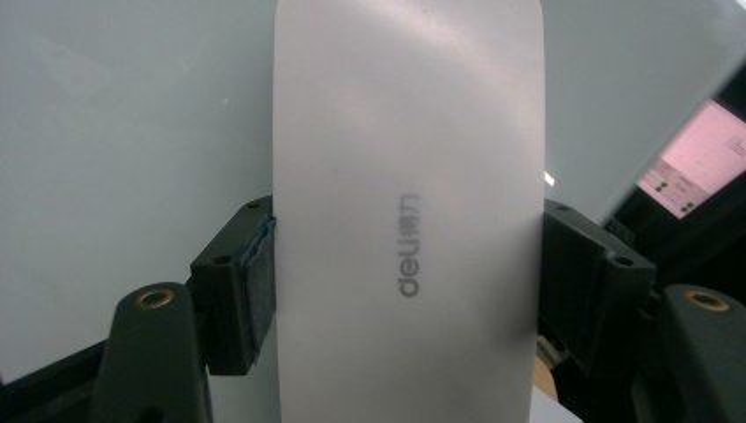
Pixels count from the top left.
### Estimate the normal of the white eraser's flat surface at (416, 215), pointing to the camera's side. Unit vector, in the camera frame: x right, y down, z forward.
[0.00, 0.01, -1.00]

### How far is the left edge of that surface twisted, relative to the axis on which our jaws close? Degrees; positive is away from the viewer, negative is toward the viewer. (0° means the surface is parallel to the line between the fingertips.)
1

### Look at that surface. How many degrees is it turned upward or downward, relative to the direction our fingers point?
17° up

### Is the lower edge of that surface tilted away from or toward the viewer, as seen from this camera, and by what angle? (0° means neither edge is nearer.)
1° away

